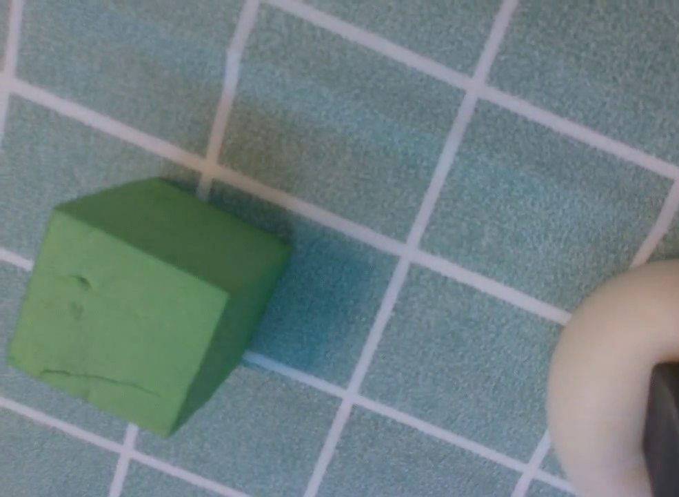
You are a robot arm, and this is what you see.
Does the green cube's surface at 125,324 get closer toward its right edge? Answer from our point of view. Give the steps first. Normal (right, down, forward): x=-0.24, y=0.26, z=-0.94
Result: Yes
